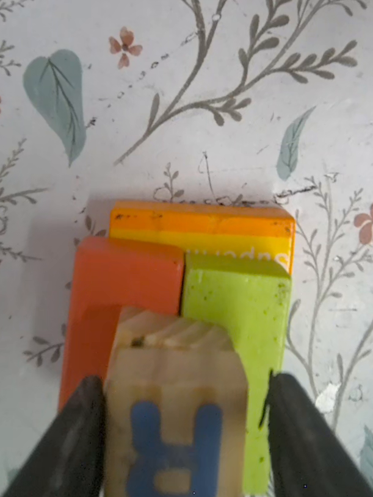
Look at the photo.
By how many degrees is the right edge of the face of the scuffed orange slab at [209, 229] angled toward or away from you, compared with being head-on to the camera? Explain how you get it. Normal (right, down, forward): x=0.03, y=0.17, z=-0.99
Result: 5 deg away from me
